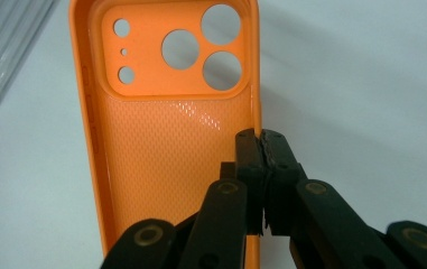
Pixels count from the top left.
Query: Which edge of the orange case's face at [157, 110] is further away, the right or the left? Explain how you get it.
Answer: Normal (right, down, forward): (-0.13, 0.19, -0.97)
Result: left
